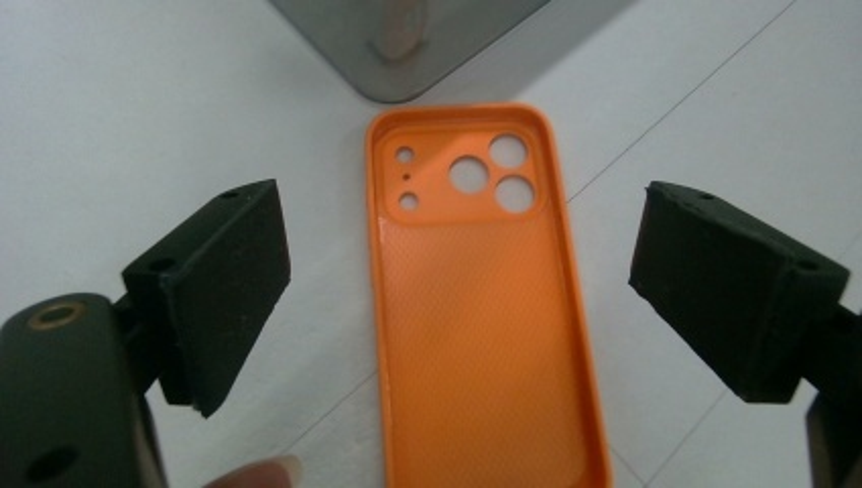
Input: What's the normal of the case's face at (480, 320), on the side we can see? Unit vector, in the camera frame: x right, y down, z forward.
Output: (0.07, -0.27, -0.96)
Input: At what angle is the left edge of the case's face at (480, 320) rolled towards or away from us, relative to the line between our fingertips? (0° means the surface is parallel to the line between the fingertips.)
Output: 4 degrees towards us
